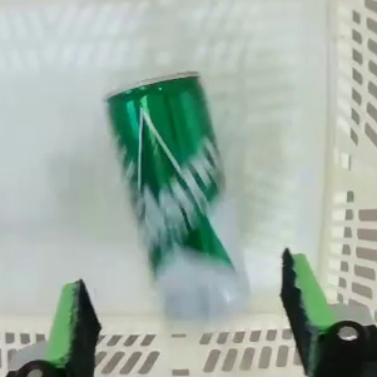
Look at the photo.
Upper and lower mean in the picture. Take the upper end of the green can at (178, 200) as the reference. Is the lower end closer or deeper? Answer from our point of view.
deeper
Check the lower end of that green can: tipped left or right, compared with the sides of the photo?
right
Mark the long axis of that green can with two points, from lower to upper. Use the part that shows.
(207, 318) and (148, 82)
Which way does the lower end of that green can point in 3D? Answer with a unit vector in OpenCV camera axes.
[0.23, 0.95, 0.21]
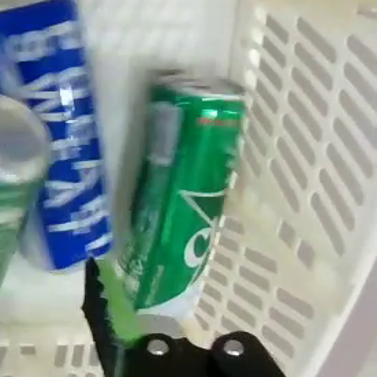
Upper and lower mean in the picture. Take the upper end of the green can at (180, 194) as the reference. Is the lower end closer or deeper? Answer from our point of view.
deeper
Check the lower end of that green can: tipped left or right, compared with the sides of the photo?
left
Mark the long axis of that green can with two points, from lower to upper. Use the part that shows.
(152, 312) and (198, 74)
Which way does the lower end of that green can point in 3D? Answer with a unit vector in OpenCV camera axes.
[-0.19, 0.92, 0.34]
